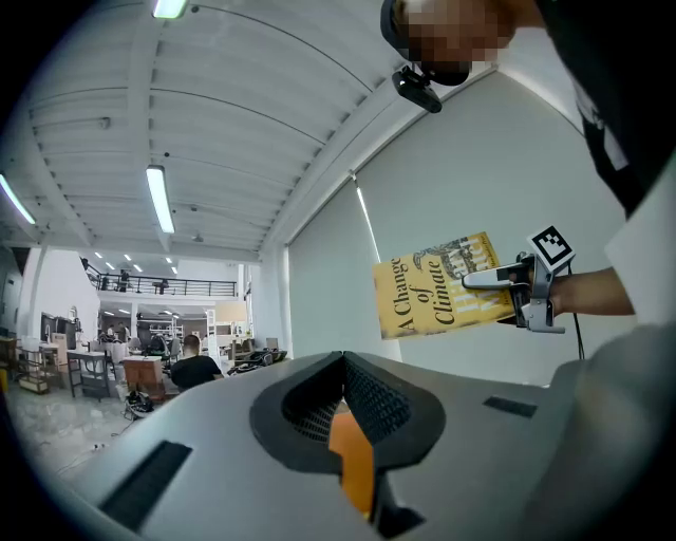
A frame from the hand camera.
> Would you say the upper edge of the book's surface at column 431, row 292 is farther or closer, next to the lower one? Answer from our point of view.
Farther
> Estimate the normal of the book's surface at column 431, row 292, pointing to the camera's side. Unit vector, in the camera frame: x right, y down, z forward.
(-0.63, -0.29, -0.72)
